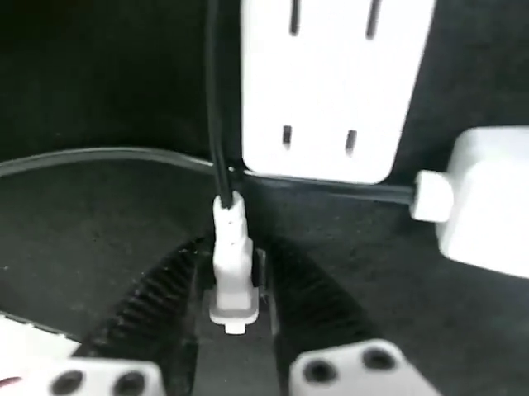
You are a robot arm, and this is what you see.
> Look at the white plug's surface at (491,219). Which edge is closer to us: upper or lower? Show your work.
Normal (right, down, forward): x=-0.27, y=0.54, z=-0.80
Result: the upper edge
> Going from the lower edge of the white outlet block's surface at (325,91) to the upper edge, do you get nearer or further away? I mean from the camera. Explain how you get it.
Normal (right, down, forward): x=-0.17, y=0.60, z=-0.78
Result: nearer
